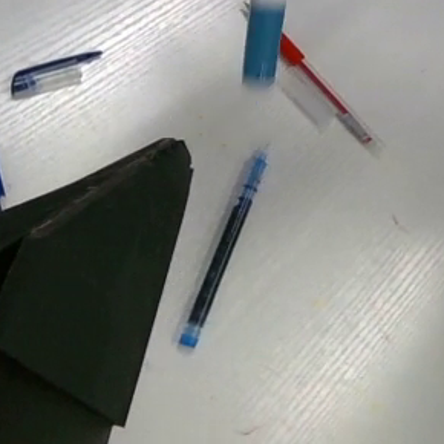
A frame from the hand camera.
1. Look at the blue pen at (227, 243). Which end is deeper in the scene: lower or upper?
the upper end
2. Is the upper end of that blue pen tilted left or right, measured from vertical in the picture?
right
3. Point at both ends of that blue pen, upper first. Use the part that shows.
(264, 150) and (185, 346)
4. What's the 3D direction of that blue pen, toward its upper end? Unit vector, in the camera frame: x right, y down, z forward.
x=0.36, y=-0.91, z=0.20
